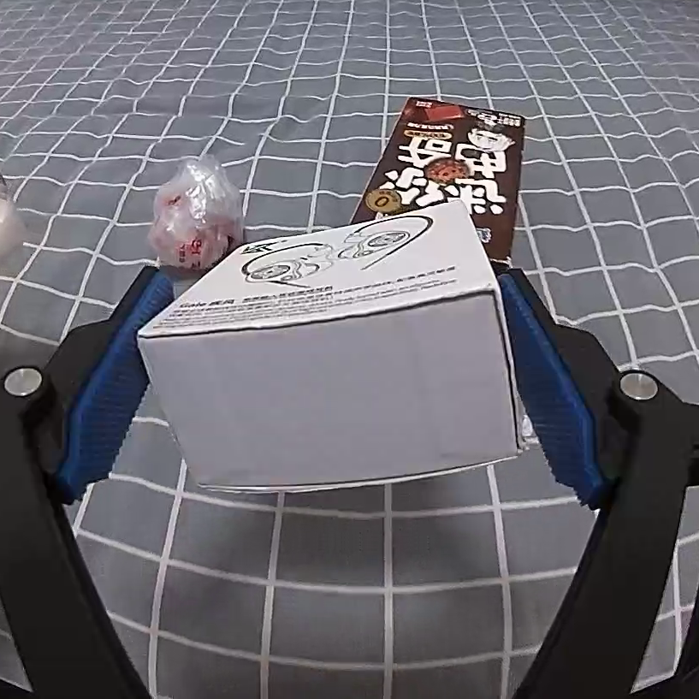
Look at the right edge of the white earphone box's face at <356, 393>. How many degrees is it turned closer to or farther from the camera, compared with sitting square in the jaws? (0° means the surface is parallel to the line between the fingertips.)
closer by 9°
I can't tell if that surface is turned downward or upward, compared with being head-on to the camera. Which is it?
down
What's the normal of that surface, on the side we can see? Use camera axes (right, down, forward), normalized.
[-0.13, 0.20, -0.97]
